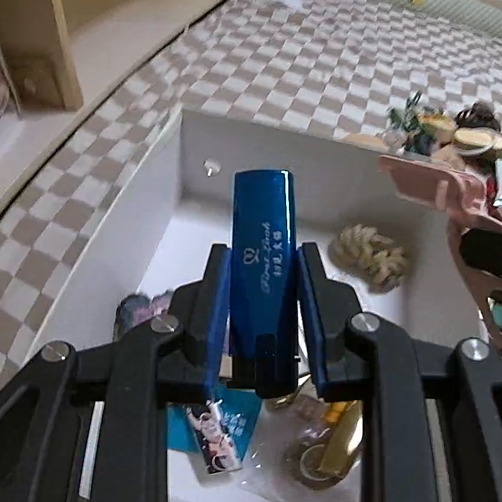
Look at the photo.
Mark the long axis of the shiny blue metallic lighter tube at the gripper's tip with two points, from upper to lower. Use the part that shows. x=264, y=170 and x=261, y=397
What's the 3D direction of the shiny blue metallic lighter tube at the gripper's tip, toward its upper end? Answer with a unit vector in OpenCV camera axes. x=0.02, y=-0.97, z=0.24
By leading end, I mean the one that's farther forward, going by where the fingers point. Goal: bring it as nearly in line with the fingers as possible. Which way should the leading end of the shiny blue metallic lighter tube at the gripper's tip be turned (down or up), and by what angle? turn it down by 47°
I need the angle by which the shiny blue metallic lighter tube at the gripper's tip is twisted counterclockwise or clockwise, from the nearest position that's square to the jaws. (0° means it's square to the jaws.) clockwise by 1°
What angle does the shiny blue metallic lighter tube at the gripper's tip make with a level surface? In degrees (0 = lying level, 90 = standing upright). 20°
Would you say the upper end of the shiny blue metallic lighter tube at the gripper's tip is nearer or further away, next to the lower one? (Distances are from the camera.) further away
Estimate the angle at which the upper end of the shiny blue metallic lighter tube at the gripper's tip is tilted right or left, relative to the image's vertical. right by 1°
